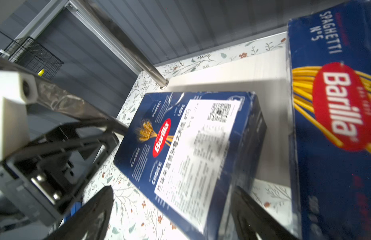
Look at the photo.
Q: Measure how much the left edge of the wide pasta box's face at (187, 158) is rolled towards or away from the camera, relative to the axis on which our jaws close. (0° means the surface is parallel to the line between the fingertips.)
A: Away from the camera by 39°.
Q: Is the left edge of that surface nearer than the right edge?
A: No.
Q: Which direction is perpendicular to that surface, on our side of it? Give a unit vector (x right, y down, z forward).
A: [-0.56, -0.42, -0.72]
